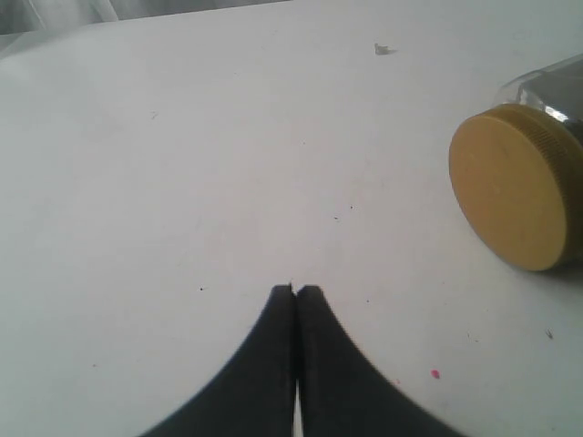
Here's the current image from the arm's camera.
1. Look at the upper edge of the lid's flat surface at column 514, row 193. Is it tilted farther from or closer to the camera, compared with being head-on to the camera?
Closer to the camera.
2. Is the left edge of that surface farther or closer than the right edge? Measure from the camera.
Farther.
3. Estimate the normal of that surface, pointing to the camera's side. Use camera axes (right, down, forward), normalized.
x=-0.92, y=0.31, z=-0.22
